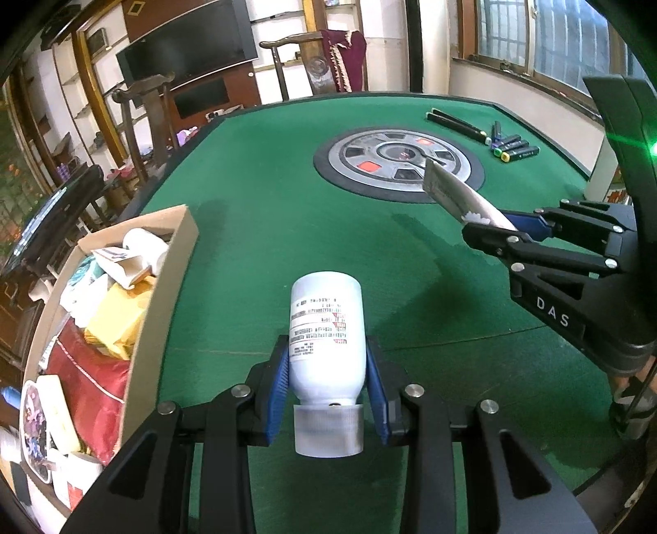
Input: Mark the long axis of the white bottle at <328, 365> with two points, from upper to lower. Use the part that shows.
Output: <326, 272> and <330, 457>
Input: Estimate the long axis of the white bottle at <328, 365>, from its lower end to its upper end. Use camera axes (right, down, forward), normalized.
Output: [-0.02, -0.88, 0.47]
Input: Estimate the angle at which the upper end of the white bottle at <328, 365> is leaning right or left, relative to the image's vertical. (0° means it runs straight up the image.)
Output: 1° left
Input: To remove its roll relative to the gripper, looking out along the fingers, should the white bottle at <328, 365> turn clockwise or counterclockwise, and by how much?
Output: Turn it 2° clockwise
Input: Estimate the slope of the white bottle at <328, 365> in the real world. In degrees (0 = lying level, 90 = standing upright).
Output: 12°
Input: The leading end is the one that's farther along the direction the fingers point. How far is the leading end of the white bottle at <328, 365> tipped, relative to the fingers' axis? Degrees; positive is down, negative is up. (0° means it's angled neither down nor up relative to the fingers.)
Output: -49
